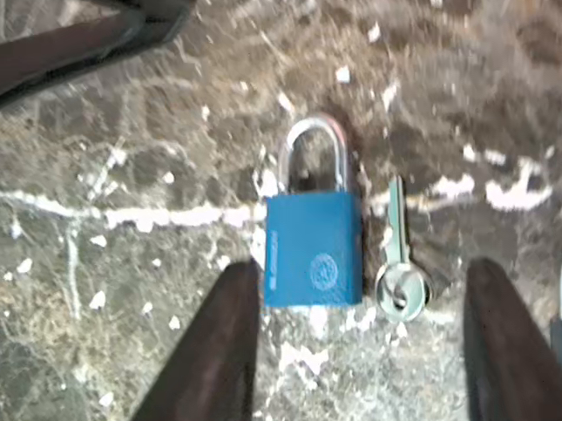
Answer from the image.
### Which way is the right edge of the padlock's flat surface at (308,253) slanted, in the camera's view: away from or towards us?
Towards us.

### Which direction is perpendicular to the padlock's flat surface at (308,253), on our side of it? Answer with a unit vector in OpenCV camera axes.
[-0.53, -0.02, -0.85]

